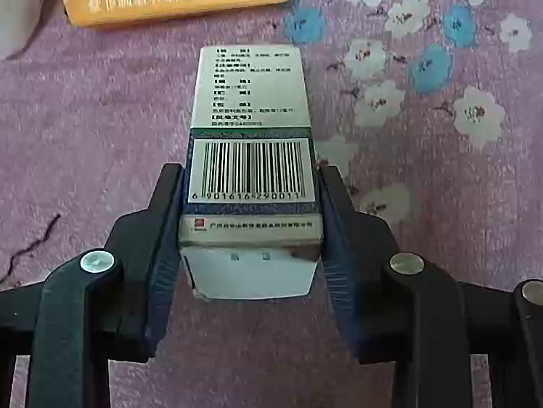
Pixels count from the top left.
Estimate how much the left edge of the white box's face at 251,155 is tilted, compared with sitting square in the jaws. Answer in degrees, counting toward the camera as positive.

-3

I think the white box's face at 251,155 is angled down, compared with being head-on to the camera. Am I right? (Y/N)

N

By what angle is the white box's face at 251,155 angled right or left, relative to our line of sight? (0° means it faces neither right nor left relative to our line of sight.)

left by 3°

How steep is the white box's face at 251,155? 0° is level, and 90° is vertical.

9°

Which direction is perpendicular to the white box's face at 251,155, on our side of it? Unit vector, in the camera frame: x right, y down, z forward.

[-0.01, -0.40, -0.92]

